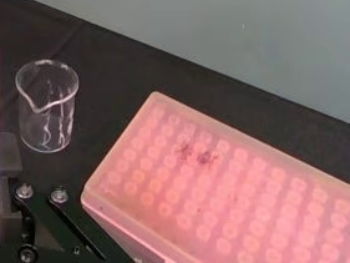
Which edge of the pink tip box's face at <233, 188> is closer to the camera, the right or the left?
The left edge
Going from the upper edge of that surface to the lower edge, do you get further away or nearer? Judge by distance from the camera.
Nearer
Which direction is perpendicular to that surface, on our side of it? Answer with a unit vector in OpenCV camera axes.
(0.21, -0.61, -0.77)
